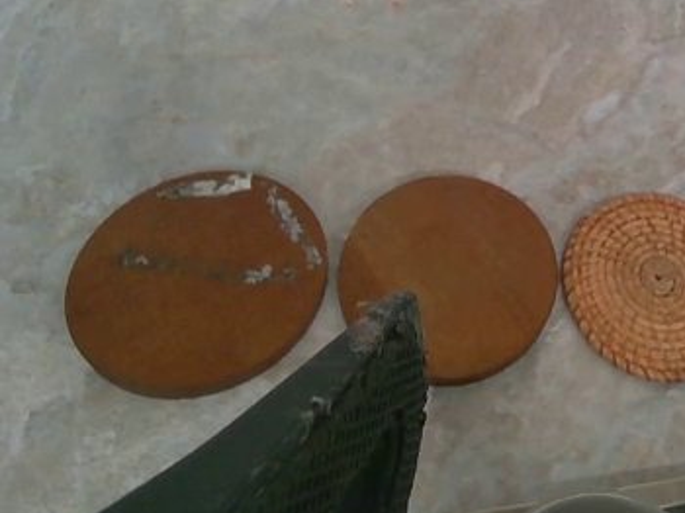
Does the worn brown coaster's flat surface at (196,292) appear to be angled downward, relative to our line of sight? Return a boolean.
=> false
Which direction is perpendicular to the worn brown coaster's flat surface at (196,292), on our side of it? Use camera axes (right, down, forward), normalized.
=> x=-0.05, y=-0.41, z=-0.91
